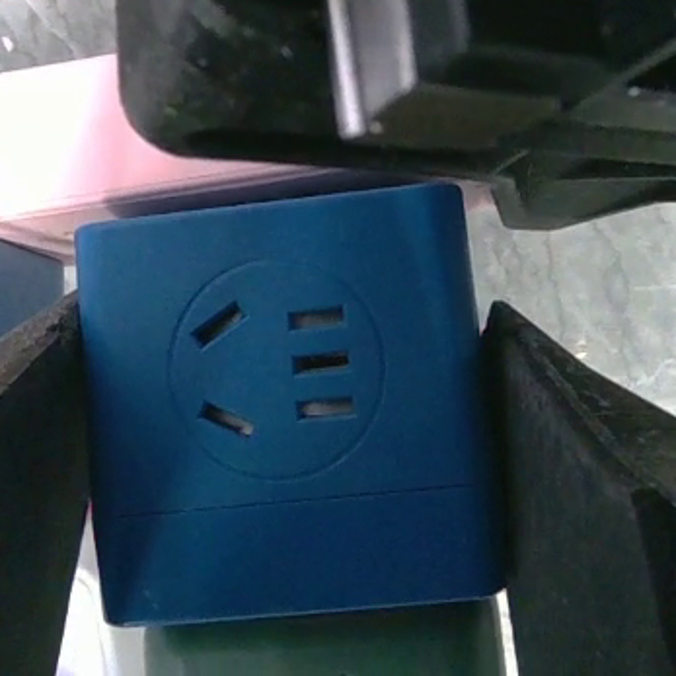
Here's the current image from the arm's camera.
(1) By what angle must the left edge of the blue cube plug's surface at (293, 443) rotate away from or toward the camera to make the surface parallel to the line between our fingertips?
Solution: Turn it 3° toward the camera
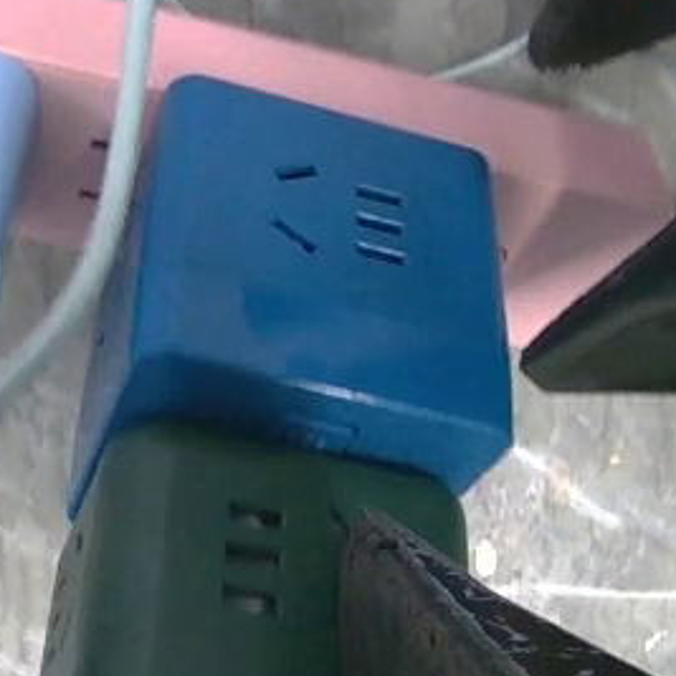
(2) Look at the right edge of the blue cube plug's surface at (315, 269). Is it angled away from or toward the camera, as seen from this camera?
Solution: Away from the camera
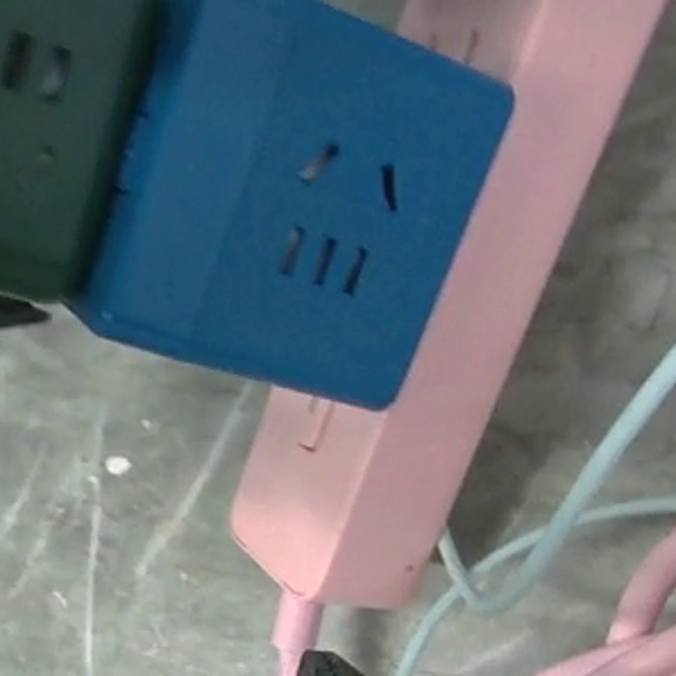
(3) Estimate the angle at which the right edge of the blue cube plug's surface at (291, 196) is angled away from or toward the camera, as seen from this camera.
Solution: 29° away from the camera
